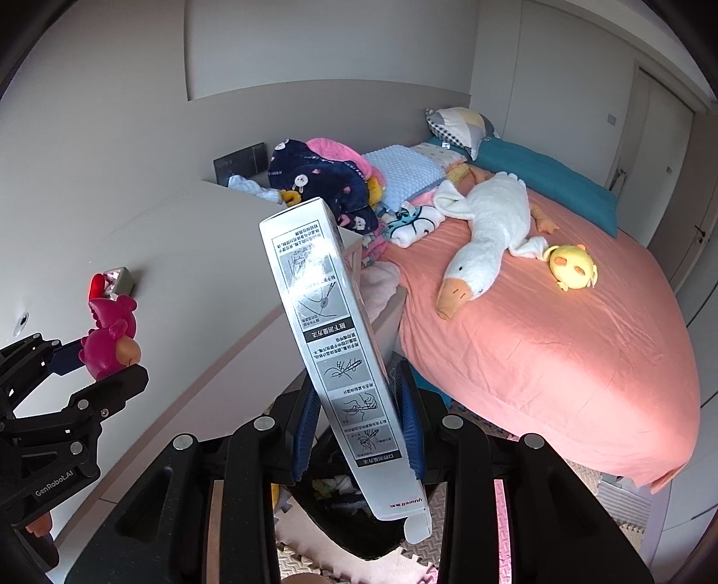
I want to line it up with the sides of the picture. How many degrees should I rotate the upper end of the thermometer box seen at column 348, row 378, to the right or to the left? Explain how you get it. Ends: upper column 289, row 206; lower column 417, row 542
Result: Turn it 21° to the right
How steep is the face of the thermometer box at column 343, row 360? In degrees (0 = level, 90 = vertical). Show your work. Normal (right, down, forward): [-0.08, 0.02, -1.00]
Up: [0.05, -0.70, -0.71]
Result: 46°
